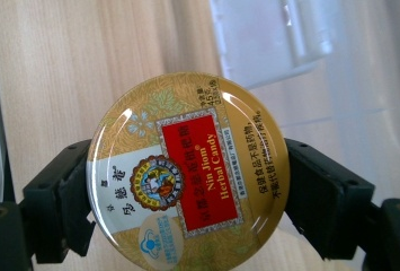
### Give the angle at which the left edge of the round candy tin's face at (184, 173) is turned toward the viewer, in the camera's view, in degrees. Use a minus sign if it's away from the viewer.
8

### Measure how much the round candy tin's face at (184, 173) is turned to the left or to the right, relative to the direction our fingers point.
3 degrees right

